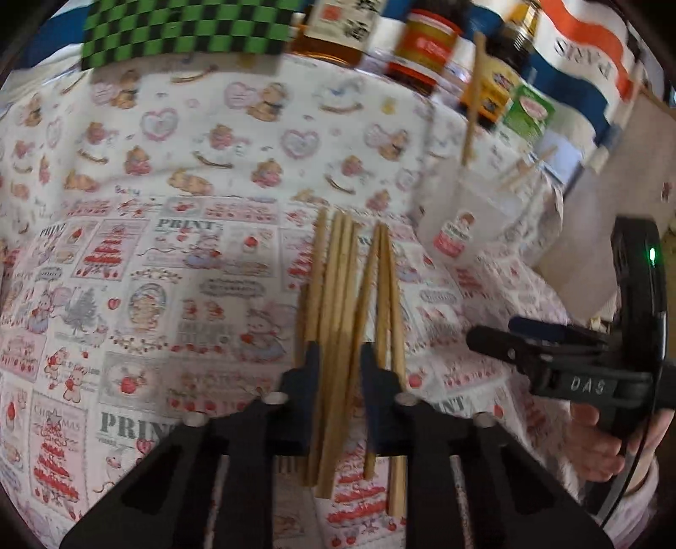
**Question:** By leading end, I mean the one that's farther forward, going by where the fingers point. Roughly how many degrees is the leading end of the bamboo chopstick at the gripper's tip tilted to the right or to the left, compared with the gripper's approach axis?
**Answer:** 7° right

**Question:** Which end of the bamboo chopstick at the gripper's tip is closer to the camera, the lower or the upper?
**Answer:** lower

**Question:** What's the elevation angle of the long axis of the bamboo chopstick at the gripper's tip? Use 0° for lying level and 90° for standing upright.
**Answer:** 1°

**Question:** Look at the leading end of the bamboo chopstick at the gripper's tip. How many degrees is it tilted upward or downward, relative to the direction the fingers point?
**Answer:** 28° up

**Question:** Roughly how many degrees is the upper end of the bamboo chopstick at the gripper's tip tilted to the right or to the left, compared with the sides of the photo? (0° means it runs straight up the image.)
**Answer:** 7° right

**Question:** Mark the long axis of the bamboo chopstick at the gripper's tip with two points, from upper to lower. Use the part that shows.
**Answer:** (x=355, y=230) and (x=324, y=498)

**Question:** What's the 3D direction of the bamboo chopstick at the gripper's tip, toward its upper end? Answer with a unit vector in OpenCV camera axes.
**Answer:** x=0.10, y=-0.67, z=0.74

